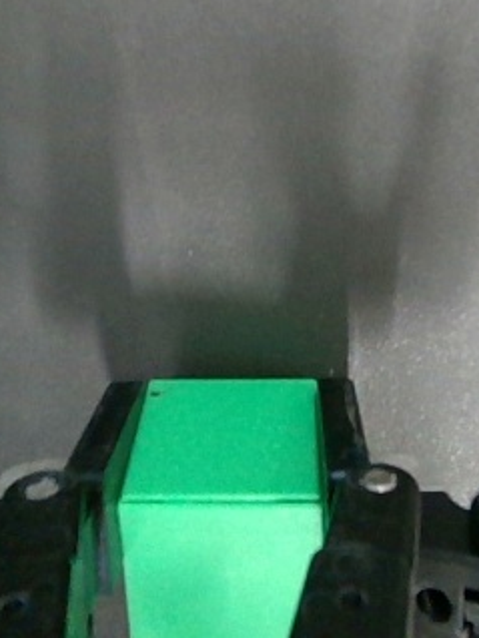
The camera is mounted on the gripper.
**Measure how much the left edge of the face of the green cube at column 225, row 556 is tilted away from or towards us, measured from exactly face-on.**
away by 5°

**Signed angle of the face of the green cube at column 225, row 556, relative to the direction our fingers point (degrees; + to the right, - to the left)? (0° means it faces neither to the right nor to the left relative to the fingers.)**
-1

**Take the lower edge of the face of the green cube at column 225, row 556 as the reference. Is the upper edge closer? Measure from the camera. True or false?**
true

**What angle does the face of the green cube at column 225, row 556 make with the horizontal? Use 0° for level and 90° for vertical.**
4°

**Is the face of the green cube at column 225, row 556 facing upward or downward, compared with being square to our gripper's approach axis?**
down

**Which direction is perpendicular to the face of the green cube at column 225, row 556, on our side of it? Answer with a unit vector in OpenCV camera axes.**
[-0.06, 0.47, -0.88]

